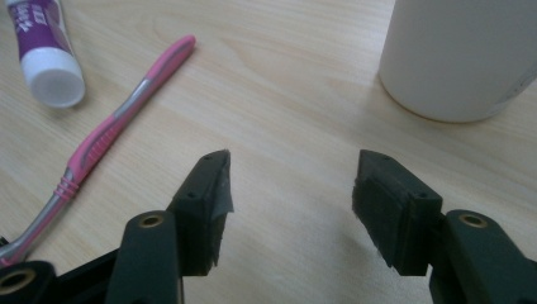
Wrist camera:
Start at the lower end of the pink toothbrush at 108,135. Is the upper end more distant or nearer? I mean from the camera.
More distant.
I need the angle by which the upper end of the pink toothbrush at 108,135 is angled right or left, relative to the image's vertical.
Right by 39 degrees.
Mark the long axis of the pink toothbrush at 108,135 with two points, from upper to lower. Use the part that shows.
190,33 and 2,265
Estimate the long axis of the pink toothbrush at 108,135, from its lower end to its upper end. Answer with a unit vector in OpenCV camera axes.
x=0.42, y=-0.82, z=0.40
